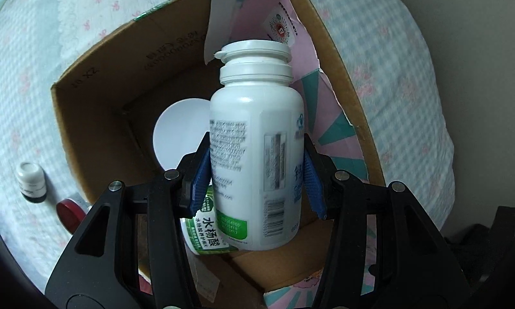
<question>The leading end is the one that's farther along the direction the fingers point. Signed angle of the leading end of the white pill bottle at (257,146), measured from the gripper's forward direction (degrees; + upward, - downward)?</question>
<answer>68</answer>
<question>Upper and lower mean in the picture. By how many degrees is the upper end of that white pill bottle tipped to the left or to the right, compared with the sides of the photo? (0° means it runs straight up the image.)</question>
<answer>left by 3 degrees</answer>
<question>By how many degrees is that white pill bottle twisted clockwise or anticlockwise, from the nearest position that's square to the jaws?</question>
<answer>anticlockwise by 3 degrees</answer>
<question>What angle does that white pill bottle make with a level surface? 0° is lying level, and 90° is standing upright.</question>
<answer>2 degrees</answer>
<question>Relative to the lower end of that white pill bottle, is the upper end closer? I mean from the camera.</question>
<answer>yes</answer>
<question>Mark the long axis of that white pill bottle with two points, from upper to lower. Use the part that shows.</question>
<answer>(252,40) and (262,250)</answer>
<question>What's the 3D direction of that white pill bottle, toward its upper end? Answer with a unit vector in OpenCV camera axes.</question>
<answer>(-0.05, -0.98, -0.20)</answer>
